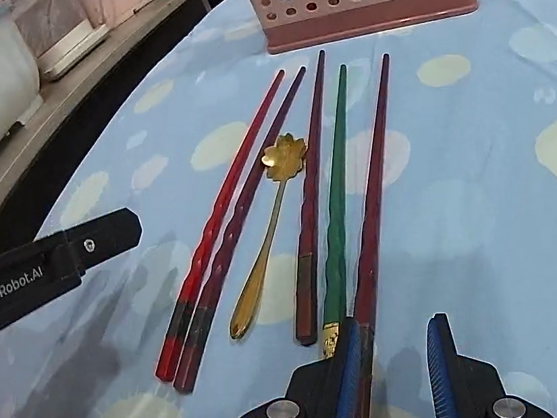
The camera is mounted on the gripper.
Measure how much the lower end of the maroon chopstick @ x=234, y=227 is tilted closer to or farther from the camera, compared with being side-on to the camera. 40 deg closer
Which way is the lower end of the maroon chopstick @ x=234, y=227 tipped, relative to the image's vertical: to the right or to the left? Left
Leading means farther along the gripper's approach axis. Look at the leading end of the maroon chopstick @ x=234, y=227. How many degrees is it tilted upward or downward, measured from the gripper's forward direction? 37 deg up
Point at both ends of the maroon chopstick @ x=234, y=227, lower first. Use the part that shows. x=181, y=392 and x=304, y=67
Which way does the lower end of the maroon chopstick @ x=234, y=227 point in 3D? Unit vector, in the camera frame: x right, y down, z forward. x=-0.25, y=0.76, z=-0.60
